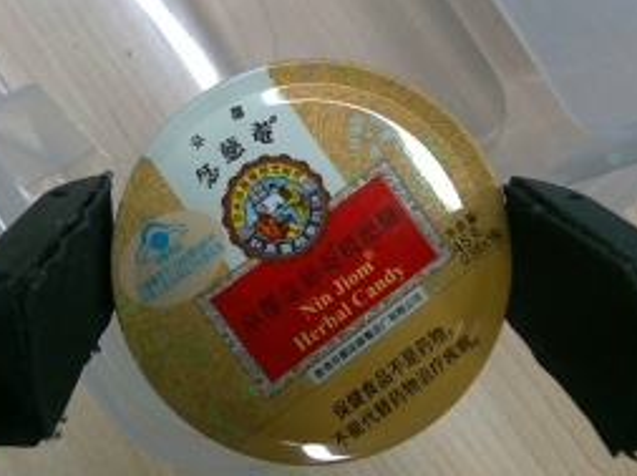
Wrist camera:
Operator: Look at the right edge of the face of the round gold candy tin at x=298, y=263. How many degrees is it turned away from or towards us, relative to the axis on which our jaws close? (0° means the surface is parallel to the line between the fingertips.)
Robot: 1 degree away from us
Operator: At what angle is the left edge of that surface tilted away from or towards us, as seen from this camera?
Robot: 6 degrees towards us
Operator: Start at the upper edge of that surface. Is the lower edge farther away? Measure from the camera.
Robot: yes
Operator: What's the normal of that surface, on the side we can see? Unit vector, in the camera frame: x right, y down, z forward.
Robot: x=0.14, y=0.11, z=-0.98
